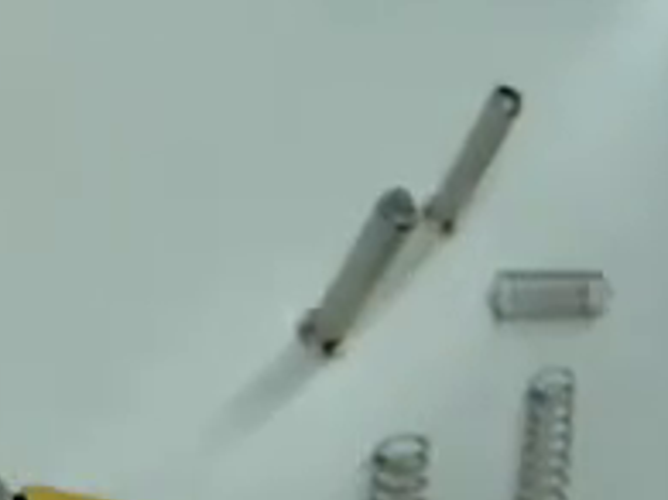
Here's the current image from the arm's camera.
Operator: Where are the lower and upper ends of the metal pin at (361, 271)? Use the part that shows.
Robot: (311, 348) and (408, 191)
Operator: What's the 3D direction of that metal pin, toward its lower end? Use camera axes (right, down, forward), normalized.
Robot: [-0.36, 0.63, 0.69]
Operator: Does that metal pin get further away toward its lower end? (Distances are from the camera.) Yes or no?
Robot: yes
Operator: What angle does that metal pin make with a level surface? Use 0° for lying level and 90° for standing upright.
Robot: 89 degrees
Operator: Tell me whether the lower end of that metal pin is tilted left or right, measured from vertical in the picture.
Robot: left
